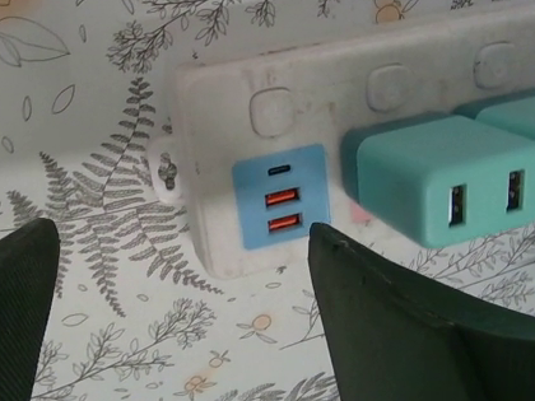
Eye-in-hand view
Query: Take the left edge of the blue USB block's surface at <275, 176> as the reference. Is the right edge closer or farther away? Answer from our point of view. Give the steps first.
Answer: Normal (right, down, forward): x=0.34, y=0.35, z=-0.87
Result: Farther away.
